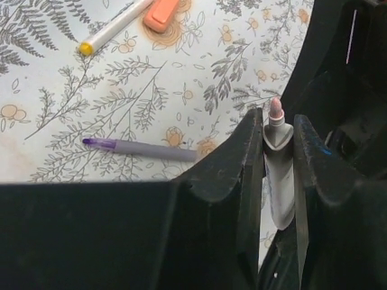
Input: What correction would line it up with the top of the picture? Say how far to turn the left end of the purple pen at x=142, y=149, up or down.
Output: turn it down by 8°
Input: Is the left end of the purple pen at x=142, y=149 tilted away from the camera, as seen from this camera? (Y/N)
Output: N
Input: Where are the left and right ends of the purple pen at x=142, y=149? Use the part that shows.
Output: x=82, y=141 and x=196, y=157
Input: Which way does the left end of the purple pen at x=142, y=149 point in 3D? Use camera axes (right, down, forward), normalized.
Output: x=-0.91, y=-0.16, z=-0.38
